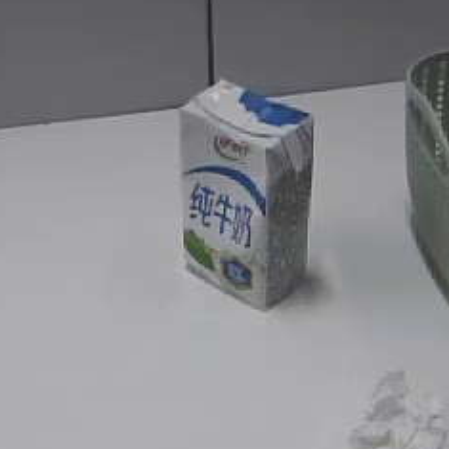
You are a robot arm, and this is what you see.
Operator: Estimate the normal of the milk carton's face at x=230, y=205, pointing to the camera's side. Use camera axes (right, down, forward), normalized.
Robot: x=-0.65, y=0.48, z=-0.59
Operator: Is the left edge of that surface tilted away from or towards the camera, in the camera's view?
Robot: away
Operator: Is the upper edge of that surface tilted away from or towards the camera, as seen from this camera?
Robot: towards
